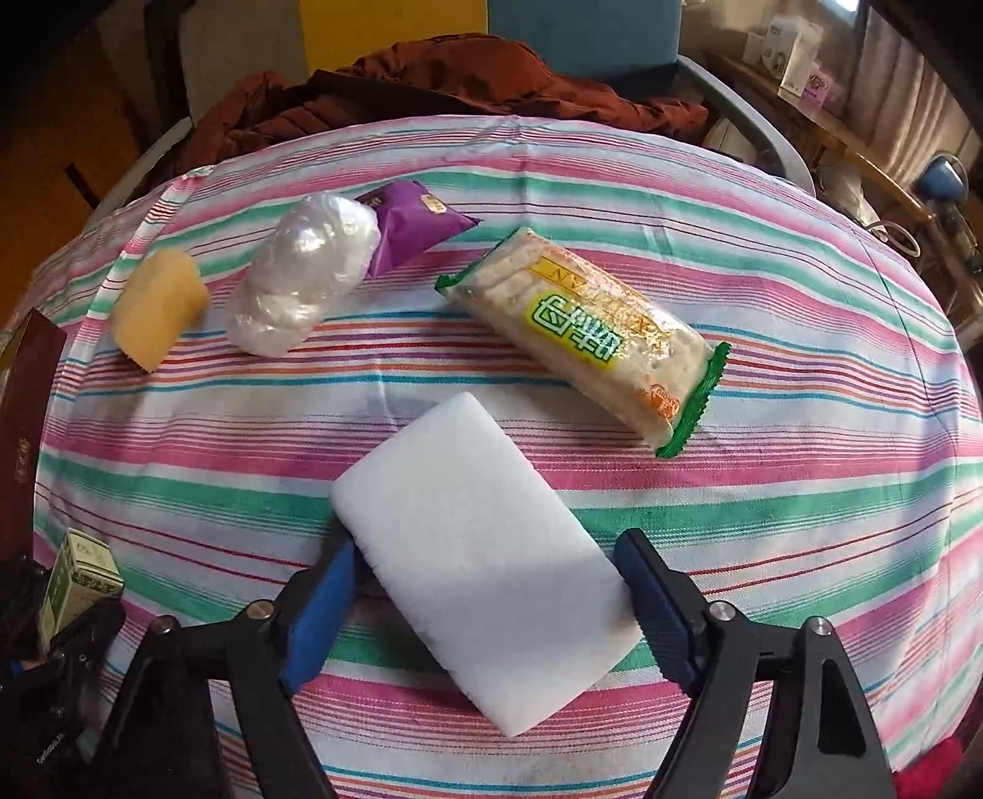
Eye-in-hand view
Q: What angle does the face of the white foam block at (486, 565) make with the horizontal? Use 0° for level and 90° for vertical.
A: 1°
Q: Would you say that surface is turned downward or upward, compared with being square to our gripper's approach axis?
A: upward
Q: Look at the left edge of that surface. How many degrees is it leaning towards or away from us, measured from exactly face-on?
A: 1° away from us
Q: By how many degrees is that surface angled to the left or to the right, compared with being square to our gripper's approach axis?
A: 1° to the left
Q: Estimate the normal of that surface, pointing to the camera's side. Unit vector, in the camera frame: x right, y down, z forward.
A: [-0.01, -0.42, -0.91]
